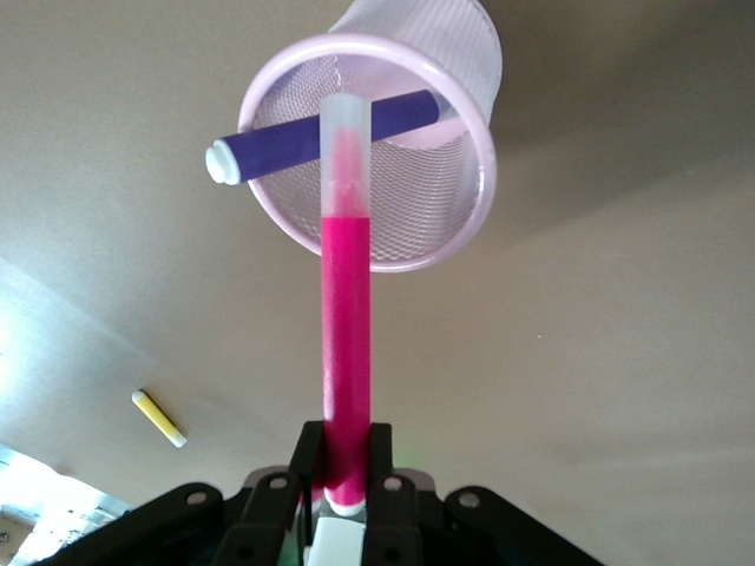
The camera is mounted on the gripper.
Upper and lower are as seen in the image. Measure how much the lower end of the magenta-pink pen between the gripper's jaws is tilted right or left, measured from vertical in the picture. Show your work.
Ends: lower (347,515); upper (344,94)
Result: right by 1 degree
